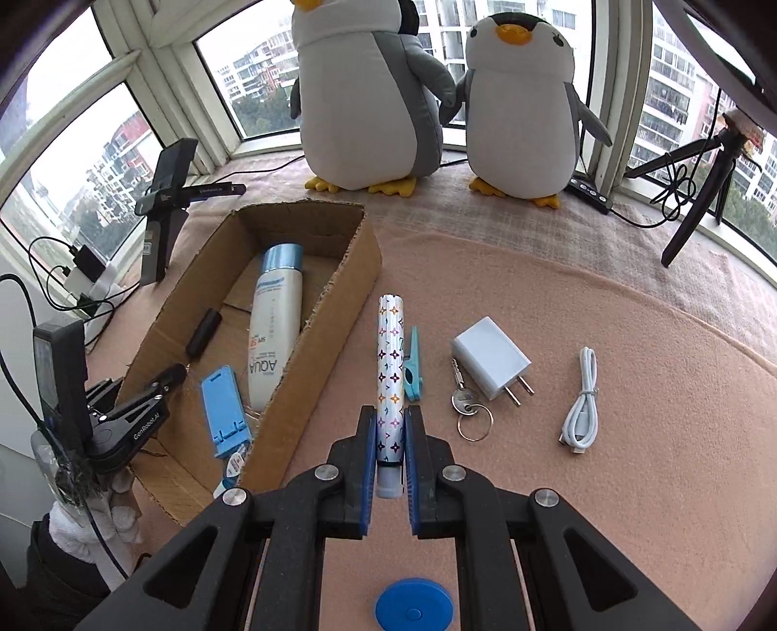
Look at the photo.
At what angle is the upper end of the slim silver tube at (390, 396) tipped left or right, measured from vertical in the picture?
0°

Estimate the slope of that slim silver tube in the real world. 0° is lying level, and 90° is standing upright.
3°

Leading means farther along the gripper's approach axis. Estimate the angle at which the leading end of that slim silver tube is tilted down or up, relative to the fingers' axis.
51° up

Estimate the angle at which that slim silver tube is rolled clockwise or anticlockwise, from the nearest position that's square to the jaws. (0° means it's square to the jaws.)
0°

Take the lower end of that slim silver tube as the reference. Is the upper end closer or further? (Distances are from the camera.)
Further

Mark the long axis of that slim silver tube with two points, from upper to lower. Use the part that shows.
(390, 294) and (390, 498)

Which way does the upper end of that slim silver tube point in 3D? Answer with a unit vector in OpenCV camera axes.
x=0.00, y=-0.88, z=0.48

